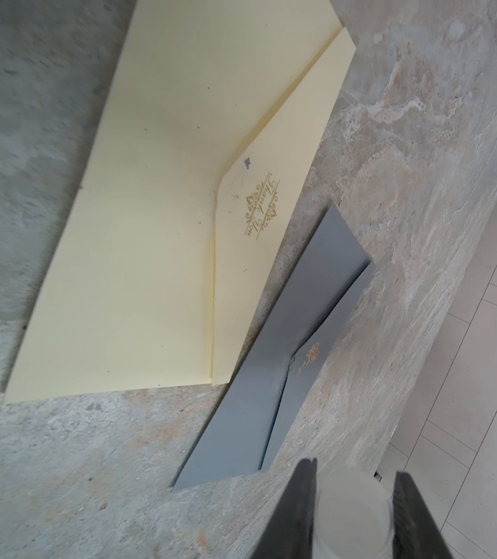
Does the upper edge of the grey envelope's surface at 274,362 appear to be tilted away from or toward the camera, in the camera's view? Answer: toward the camera
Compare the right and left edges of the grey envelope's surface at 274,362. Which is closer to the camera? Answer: the left edge
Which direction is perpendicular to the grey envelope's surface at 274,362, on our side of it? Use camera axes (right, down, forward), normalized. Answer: (0.60, 0.36, -0.71)
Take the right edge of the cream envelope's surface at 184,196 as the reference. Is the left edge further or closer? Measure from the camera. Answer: closer
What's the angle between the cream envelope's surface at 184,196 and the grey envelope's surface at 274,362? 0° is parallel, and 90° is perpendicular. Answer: 1°
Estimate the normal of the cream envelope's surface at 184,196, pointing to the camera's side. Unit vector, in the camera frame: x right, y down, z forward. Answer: (0.59, 0.35, -0.73)
